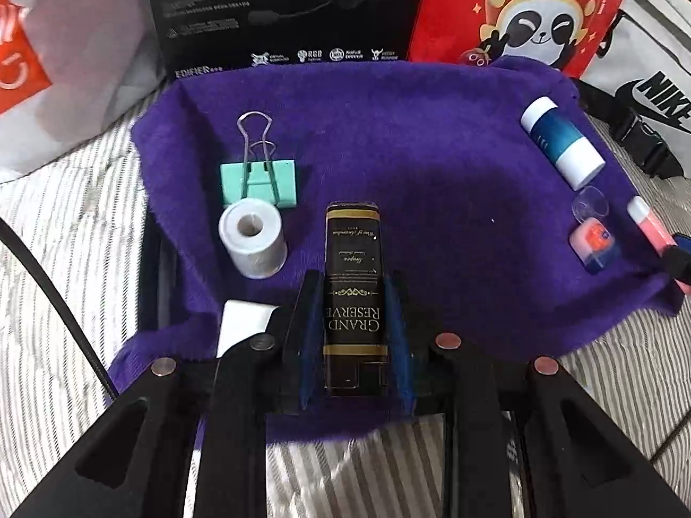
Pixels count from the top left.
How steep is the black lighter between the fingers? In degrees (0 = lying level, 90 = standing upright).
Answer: 3 degrees
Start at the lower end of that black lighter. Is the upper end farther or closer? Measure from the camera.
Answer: farther
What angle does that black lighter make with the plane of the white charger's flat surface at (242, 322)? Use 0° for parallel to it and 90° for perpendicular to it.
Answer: 4 degrees
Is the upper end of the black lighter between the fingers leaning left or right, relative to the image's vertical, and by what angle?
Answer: left by 2 degrees
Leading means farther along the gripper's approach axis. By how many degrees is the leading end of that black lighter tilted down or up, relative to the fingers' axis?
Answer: up by 45 degrees
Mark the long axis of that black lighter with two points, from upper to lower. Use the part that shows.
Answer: (349, 201) and (358, 396)
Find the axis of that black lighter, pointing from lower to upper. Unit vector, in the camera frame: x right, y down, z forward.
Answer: [-0.03, -0.95, 0.32]
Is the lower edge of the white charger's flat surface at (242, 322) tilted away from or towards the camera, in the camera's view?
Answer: towards
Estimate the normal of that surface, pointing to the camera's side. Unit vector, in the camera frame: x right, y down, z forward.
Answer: [0.06, -0.38, -0.92]
